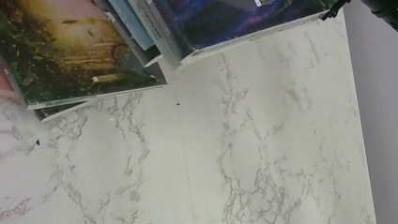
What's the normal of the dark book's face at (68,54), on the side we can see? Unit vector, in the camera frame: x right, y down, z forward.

x=0.57, y=-0.34, z=-0.75

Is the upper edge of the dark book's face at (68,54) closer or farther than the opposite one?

farther

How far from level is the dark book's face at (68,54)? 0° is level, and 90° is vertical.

1 deg

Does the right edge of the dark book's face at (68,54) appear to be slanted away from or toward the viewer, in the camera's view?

away

